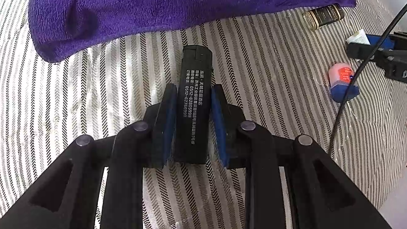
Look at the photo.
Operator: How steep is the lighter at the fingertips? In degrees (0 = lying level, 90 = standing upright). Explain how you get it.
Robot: Ends: upper (199, 45); lower (188, 163)
Axis, lower to upper (right, down, forward): [0.08, -1.00, 0.01]
Up: [0.20, -0.11, -0.97]
Result: 7 degrees
